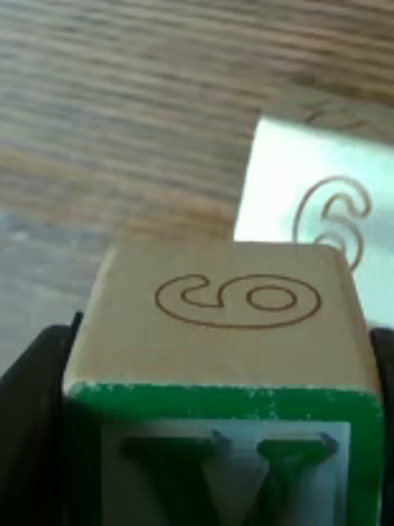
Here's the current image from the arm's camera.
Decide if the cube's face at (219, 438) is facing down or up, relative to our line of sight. down
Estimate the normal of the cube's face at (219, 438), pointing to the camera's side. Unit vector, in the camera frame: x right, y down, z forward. [-0.02, 0.43, -0.90]
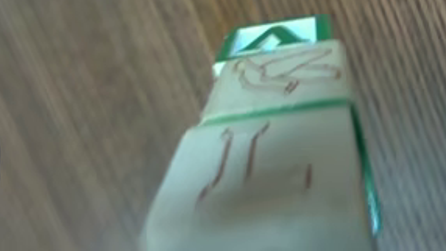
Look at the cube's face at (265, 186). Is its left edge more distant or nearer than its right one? more distant
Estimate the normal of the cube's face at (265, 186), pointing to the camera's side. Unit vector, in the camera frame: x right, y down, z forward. [-0.22, -0.82, -0.53]
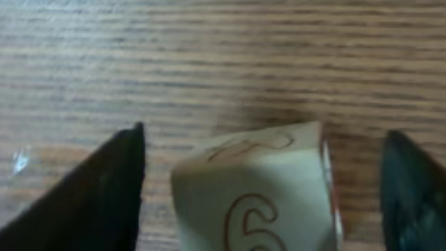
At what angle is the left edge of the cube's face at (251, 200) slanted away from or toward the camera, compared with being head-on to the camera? away by 7 deg
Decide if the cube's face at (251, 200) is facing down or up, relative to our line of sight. down
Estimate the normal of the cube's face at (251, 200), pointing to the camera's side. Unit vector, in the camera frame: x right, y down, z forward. [-0.17, 0.21, -0.96]
